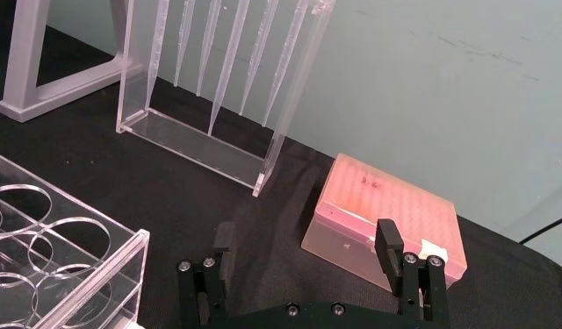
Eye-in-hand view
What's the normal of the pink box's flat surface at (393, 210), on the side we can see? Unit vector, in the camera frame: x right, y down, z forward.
[0.27, -0.75, -0.60]
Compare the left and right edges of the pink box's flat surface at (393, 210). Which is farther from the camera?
right
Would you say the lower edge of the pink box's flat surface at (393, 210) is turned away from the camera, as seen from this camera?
no
